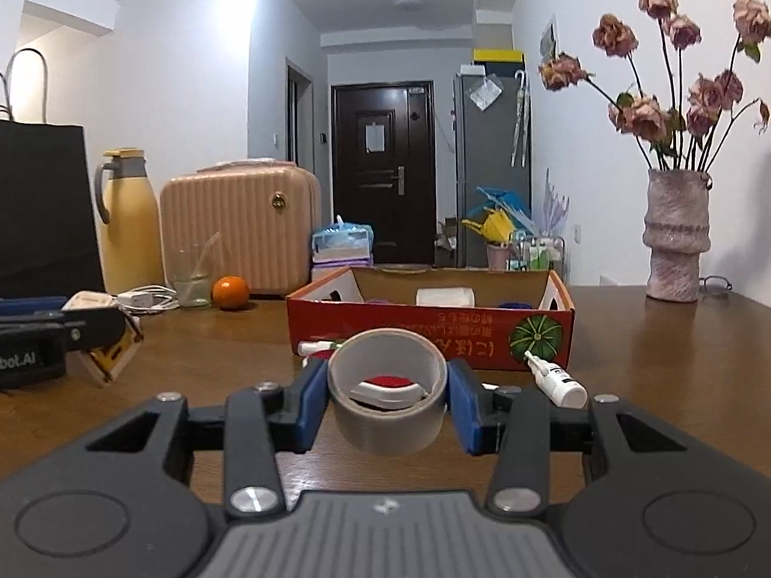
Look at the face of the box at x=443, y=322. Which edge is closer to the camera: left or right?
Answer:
Right
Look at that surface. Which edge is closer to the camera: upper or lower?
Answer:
Upper
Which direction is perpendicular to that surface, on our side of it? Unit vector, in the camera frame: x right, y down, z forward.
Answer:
(-0.26, 0.24, -0.94)
